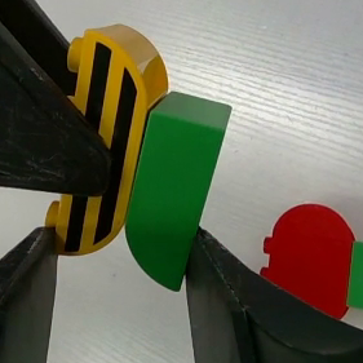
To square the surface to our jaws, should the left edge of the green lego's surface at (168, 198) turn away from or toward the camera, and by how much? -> turn it toward the camera by 9°
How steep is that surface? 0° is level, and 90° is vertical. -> 34°
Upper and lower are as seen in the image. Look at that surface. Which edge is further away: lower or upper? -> the lower edge
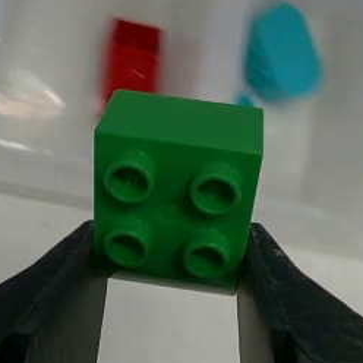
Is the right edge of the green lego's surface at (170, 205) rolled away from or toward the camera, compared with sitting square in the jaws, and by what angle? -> toward the camera by 3°
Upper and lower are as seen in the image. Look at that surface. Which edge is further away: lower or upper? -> the lower edge
